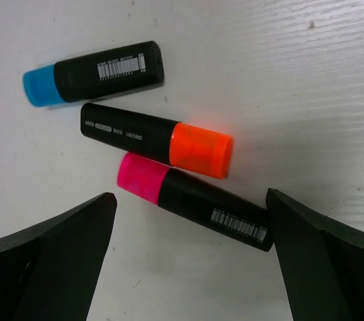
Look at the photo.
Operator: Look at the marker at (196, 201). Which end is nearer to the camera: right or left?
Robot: right
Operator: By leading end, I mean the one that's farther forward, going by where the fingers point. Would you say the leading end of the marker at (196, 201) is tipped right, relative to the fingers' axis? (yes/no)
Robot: no
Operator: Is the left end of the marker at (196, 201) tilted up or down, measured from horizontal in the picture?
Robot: up
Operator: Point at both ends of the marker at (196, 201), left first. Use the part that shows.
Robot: (119, 166) and (275, 236)
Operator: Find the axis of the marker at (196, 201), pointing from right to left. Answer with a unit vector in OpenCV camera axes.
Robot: [-0.88, -0.37, 0.30]
